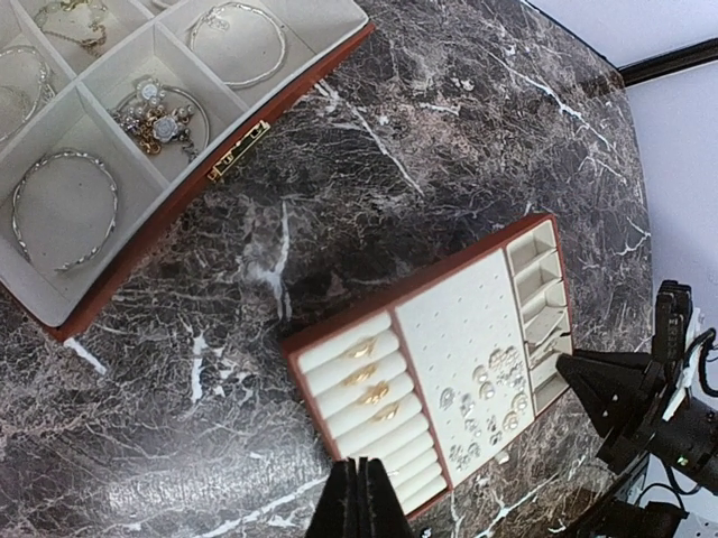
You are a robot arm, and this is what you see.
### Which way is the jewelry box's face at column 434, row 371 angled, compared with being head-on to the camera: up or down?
down

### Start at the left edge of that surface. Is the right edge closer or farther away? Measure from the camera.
farther away

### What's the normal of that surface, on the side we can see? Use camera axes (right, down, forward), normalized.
[0.41, 0.07, -0.91]

